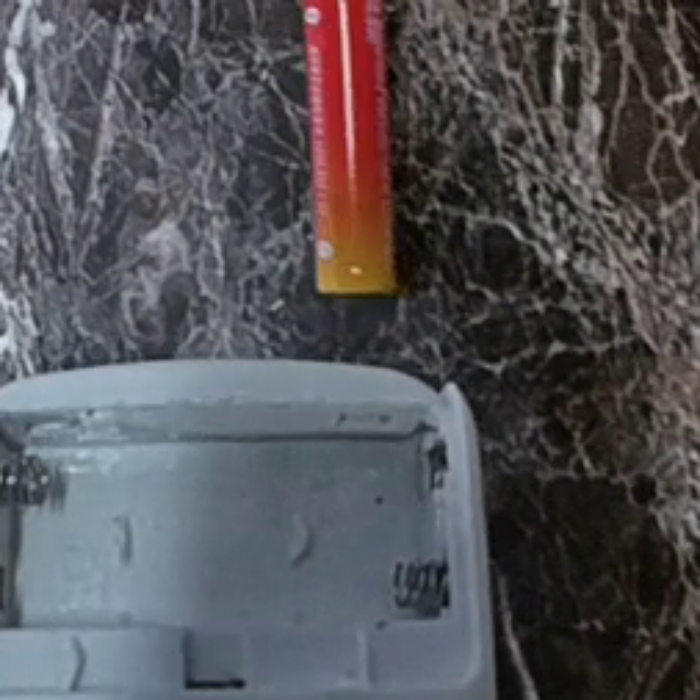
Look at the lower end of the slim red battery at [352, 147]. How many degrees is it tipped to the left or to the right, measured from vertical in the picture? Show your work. Ends: lower [356, 294]; upper [345, 0]
Result: 2° right.
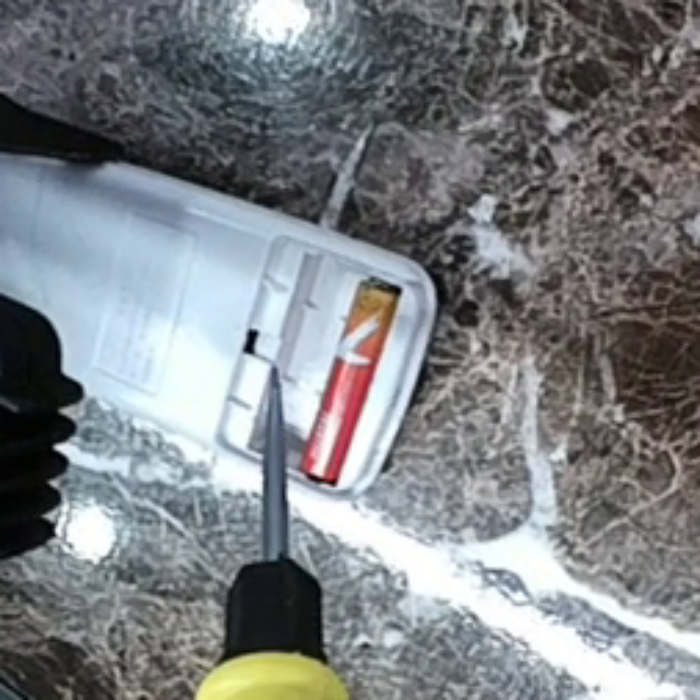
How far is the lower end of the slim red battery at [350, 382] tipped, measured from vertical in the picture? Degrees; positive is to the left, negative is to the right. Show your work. Ends: lower [316, 480]; upper [383, 283]
Result: 19
